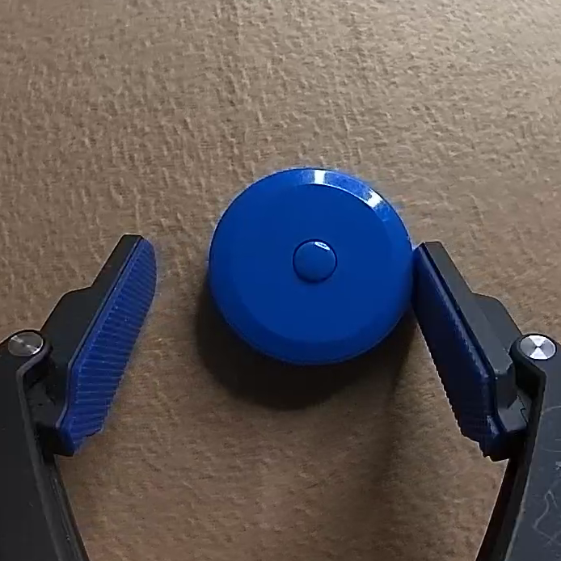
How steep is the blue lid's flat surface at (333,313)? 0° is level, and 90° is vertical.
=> 9°.
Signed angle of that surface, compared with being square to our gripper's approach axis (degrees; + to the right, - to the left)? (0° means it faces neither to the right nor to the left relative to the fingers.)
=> 0
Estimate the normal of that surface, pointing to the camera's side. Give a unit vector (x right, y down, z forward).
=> [0.01, -0.04, -1.00]
